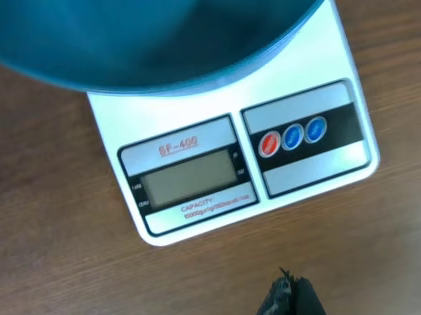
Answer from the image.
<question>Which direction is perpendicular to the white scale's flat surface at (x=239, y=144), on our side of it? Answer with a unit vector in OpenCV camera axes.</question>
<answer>[-0.14, 0.03, -0.99]</answer>
